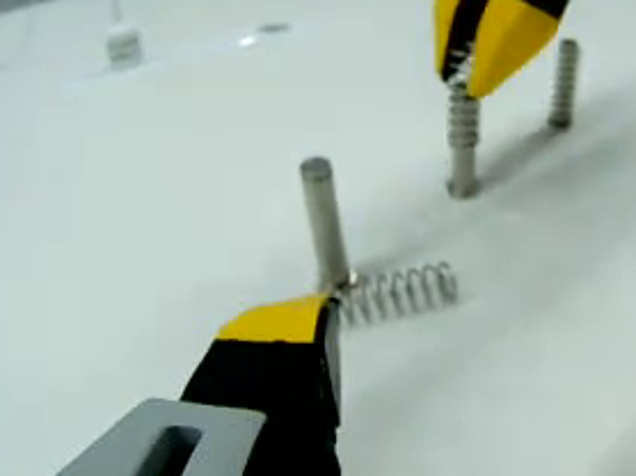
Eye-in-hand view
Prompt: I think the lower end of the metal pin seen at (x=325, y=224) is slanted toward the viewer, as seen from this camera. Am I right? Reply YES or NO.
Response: NO

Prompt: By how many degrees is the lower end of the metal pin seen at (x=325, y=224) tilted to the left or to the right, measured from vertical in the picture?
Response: Right by 10°

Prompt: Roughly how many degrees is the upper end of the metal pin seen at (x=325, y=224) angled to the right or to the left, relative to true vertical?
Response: 0°

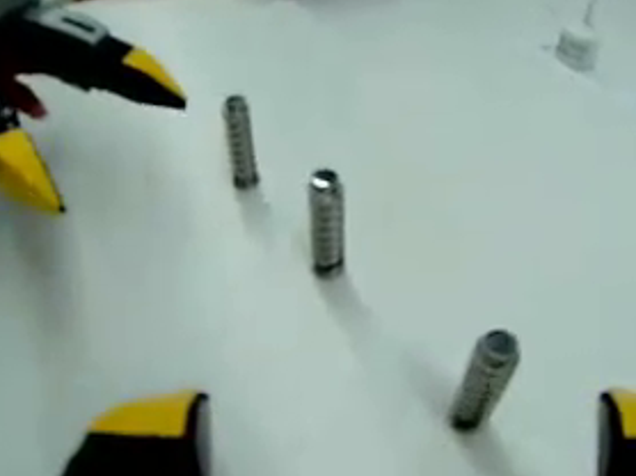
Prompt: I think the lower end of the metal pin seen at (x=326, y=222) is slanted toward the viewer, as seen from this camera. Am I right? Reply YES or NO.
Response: NO

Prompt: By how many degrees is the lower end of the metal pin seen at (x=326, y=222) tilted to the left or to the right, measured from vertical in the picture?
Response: Right by 2°

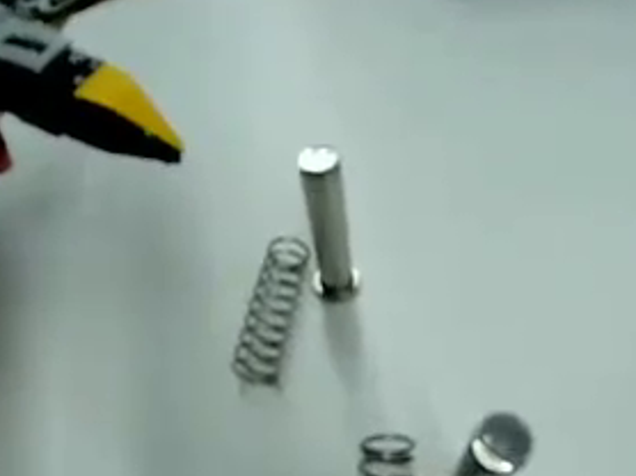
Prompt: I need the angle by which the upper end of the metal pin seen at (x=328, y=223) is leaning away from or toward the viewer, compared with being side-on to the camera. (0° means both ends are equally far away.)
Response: Toward by 47°

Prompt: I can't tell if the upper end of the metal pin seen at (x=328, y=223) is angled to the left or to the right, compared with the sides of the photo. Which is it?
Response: Left

